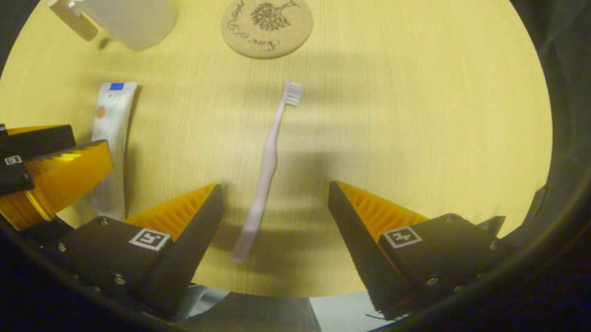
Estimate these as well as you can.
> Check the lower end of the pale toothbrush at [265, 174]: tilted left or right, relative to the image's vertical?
Left
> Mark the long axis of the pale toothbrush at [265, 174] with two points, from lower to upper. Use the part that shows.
[241, 264] and [288, 80]
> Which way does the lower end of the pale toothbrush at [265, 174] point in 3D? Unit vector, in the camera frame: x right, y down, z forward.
x=-0.20, y=0.98, z=-0.01
